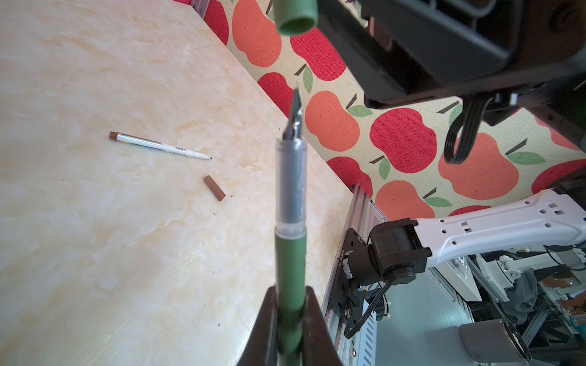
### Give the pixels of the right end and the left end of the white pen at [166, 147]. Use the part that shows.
[211, 158] and [109, 134]

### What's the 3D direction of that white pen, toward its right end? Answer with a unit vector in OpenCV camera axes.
[0.73, 0.15, 0.67]

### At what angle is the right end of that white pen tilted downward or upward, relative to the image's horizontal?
13 degrees down.

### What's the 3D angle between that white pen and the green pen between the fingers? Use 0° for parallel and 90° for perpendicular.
72 degrees.

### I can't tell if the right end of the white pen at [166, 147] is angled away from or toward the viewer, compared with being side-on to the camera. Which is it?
Away.

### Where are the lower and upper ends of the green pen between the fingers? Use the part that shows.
[289, 365] and [292, 88]

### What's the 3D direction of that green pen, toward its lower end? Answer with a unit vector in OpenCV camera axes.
[-0.01, 0.96, 0.26]

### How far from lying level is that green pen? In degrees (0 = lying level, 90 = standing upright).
42 degrees.

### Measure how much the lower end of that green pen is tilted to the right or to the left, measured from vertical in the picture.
1 degree left.

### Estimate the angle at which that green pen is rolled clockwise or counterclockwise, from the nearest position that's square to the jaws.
0 degrees.

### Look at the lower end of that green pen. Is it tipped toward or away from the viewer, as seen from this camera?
Away.

